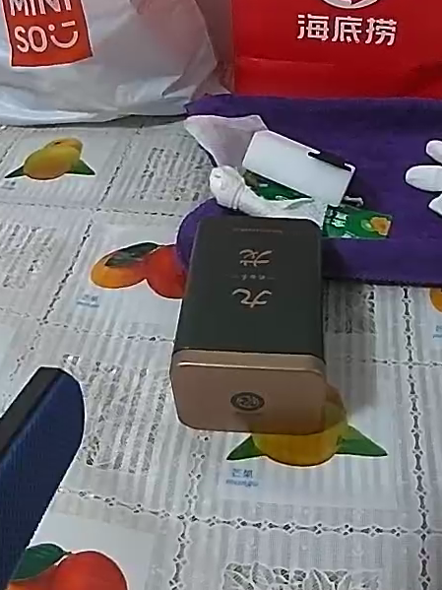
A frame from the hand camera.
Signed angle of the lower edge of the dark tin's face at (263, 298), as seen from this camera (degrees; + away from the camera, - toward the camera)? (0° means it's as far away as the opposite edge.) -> -43
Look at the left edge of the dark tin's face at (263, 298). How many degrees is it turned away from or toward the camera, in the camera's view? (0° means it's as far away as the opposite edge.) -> 0°.
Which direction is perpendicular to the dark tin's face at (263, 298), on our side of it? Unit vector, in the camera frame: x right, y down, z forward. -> (-0.05, -0.68, -0.73)
